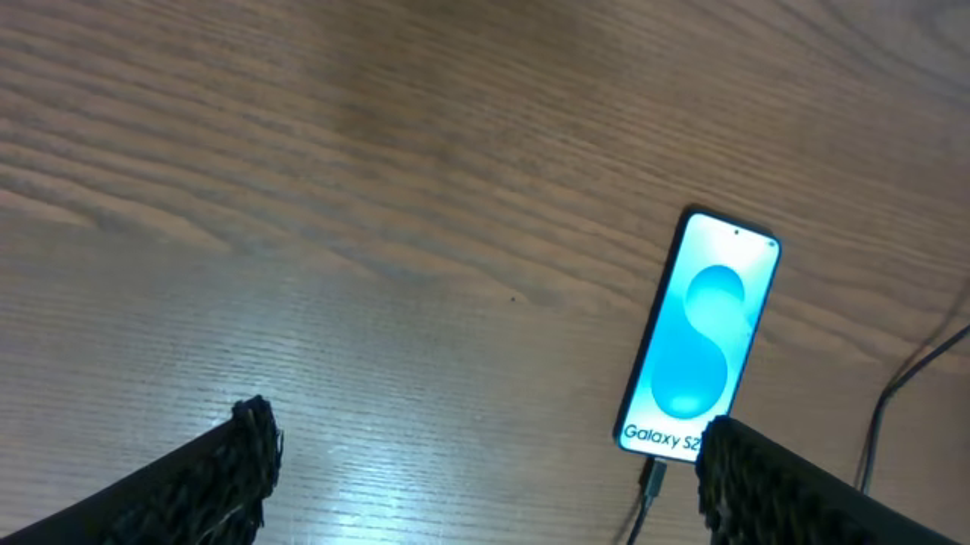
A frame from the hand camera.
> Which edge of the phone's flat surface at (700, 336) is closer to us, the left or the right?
The left edge.
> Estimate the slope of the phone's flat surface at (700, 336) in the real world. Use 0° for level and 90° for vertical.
2°.
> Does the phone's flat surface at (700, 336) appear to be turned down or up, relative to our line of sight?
Down.
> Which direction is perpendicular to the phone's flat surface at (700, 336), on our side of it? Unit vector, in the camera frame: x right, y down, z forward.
[0.20, 0.11, -0.97]
